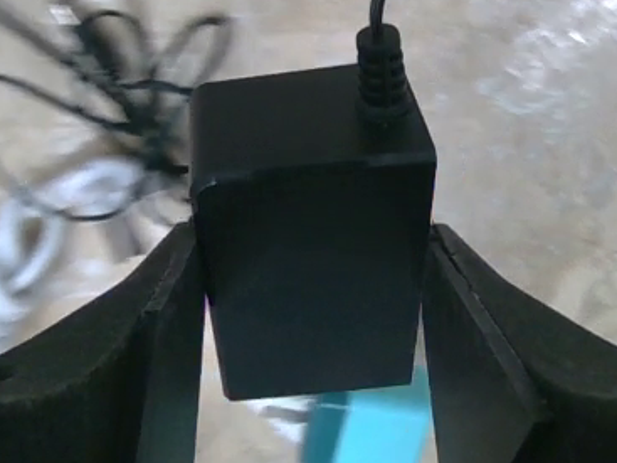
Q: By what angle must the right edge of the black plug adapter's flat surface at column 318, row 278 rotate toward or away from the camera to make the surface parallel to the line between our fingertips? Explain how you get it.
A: Normal (right, down, forward): [0.04, 0.68, -0.73]
Line between the fingertips: [1.00, 0.00, -0.02]
Result: Turn it 3° toward the camera
